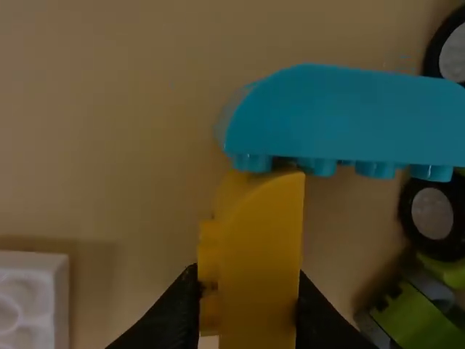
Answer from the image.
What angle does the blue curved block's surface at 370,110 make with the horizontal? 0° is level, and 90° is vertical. 3 deg
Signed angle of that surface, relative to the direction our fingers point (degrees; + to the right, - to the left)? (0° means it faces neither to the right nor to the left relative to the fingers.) 6
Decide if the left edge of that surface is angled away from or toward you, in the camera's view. toward
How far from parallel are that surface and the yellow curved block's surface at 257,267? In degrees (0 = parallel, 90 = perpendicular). 4 deg
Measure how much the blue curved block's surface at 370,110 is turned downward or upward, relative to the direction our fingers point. up by 16 deg
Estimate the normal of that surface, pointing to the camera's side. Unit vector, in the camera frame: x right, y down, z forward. [0.08, 0.16, -0.98]
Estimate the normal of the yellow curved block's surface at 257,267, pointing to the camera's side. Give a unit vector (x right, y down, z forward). [0.02, 0.15, -0.99]
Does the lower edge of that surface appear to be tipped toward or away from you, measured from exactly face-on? away
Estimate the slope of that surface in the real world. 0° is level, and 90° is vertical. 7 deg
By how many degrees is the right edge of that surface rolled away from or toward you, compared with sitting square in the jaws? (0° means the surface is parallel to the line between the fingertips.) away by 2 deg
